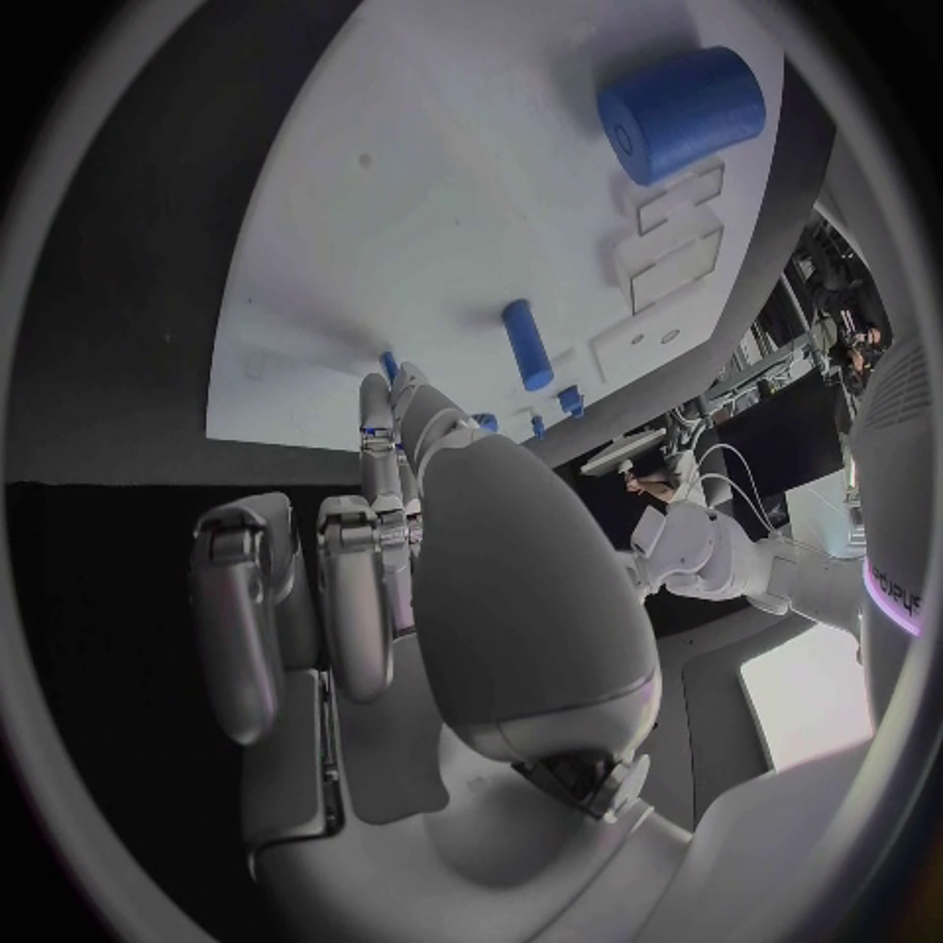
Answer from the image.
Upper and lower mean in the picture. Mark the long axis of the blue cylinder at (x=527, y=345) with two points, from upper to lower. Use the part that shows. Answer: (x=511, y=303) and (x=542, y=387)
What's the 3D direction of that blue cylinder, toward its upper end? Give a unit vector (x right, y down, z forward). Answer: (-0.27, -0.93, 0.24)
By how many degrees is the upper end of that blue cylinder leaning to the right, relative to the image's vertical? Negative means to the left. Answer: -20
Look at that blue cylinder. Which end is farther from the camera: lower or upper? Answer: the upper end
